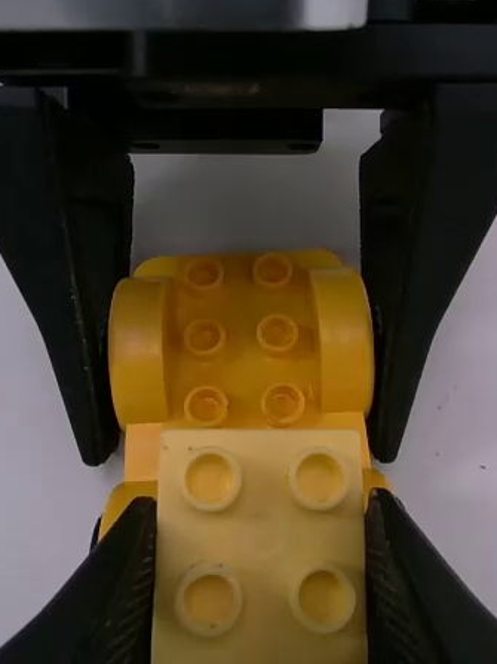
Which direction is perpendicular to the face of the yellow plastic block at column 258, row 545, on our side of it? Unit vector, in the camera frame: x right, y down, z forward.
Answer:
(0.02, -0.35, -0.94)
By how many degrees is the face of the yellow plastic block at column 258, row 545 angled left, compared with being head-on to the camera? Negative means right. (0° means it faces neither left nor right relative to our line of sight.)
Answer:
-2
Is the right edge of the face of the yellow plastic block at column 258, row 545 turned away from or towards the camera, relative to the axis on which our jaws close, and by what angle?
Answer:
away by 3 deg
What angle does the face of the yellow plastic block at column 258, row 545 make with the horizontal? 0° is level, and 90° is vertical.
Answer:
5 deg
